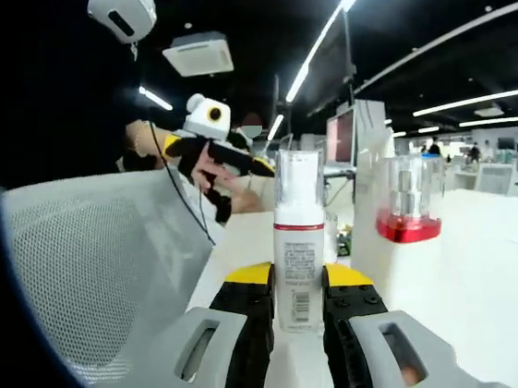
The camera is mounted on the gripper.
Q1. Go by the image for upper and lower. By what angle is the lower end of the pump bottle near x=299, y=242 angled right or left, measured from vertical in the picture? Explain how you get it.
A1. Ends: lower x=299, y=333; upper x=299, y=149
Result: 0 degrees

